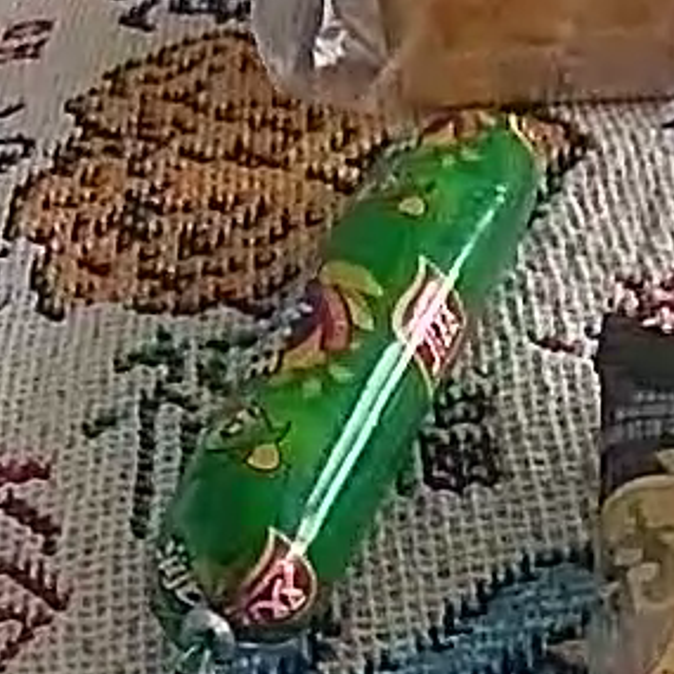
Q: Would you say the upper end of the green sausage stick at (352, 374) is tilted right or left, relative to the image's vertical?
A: Right.
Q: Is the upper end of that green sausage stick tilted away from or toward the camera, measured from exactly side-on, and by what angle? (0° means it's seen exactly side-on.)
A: Away by 41°.
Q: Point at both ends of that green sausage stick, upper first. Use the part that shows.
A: (513, 112) and (202, 645)
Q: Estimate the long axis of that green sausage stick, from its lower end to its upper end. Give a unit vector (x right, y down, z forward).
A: [0.39, -0.66, 0.65]
